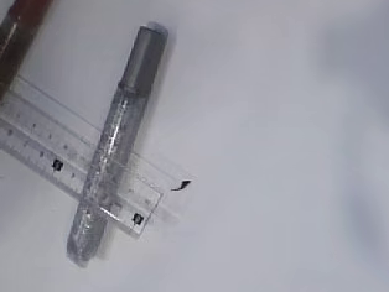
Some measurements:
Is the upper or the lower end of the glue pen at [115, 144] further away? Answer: the lower end
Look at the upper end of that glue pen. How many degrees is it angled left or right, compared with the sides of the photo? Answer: 18 degrees right
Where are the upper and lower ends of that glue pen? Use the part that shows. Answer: [155, 25] and [75, 264]
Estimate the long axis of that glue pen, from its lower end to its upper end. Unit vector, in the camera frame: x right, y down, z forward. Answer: (0.33, -0.92, -0.23)
